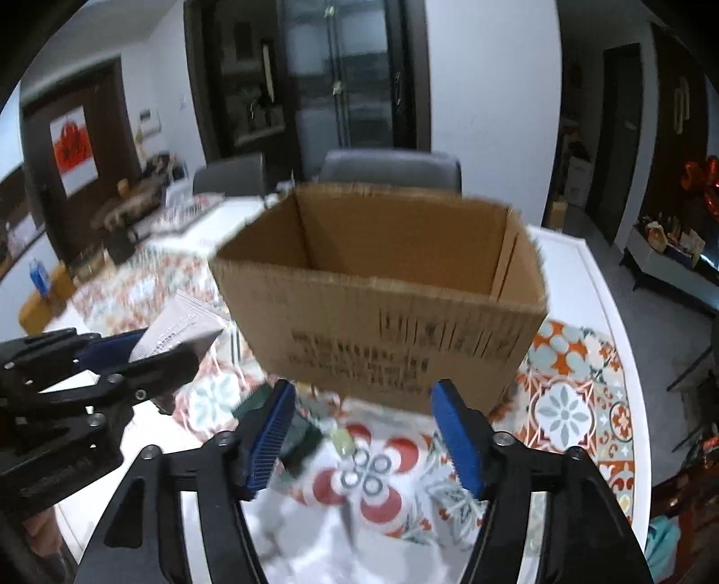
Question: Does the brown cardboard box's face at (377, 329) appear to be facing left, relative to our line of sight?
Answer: yep

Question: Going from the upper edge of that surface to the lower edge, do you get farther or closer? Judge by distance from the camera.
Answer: farther

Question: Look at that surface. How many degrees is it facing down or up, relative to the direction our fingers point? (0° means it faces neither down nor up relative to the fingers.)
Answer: down by 31°

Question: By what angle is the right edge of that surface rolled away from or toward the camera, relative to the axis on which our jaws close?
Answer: toward by 18°

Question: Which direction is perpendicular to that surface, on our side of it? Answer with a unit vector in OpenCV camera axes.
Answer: x=-0.32, y=0.64, z=-0.69

